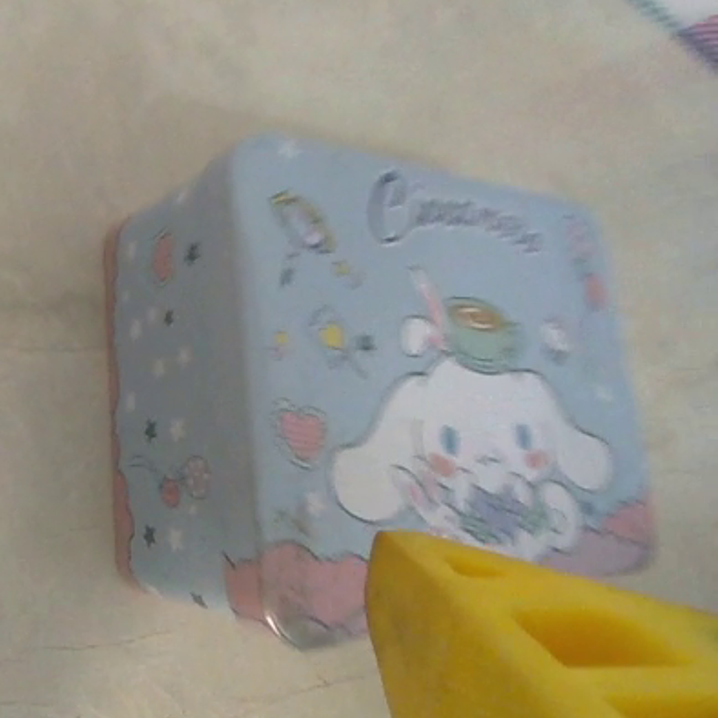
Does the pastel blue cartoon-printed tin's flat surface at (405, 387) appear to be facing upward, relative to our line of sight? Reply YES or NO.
YES
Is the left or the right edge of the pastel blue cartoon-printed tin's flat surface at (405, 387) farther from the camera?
Right.
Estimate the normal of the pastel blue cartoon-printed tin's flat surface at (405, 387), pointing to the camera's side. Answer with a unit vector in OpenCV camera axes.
(0.73, -0.13, -0.67)
